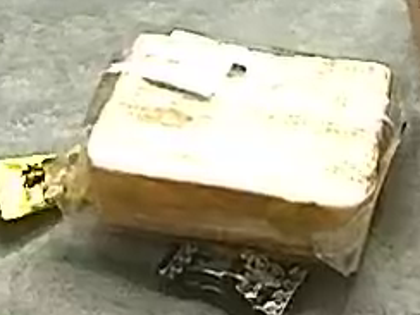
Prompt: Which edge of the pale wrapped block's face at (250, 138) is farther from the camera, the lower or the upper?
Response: The upper edge.

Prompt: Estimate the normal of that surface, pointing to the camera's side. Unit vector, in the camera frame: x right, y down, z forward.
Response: [-0.05, -0.68, -0.73]

